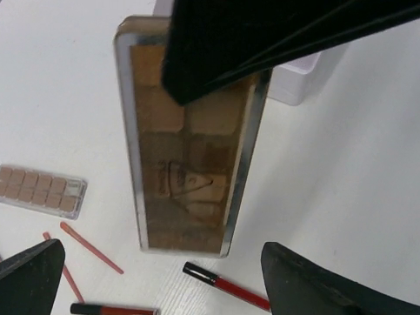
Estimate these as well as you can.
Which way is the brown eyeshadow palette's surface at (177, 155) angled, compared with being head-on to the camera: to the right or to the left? Left.
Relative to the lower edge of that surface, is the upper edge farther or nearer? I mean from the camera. Nearer.
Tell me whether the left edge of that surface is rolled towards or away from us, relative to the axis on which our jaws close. Away.
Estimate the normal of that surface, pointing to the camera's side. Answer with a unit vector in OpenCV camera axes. [-0.07, 0.64, -0.77]
